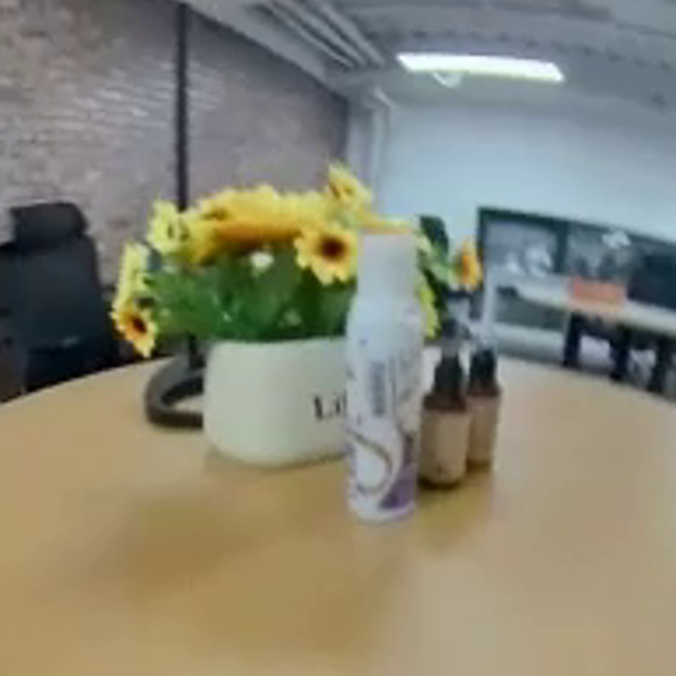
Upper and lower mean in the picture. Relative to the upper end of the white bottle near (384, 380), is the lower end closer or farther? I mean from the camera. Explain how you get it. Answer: Ends: lower (381, 520); upper (391, 232)
Axis, upper to lower (right, down, forward): (-0.01, 1.00, 0.09)
Result: Farther
